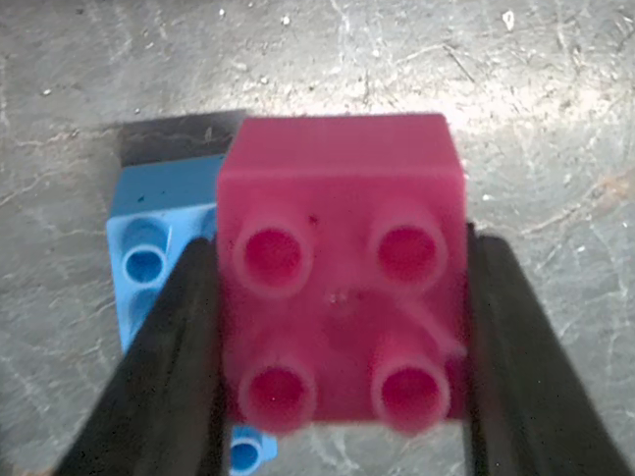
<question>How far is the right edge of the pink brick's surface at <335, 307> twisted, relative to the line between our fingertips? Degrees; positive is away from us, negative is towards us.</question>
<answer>0</answer>
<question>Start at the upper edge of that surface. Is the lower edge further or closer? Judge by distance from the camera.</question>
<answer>further</answer>
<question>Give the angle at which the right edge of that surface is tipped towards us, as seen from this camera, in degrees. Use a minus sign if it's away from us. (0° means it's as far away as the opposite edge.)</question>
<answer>1</answer>
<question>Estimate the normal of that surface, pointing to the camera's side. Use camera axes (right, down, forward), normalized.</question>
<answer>(-0.03, 0.43, -0.90)</answer>
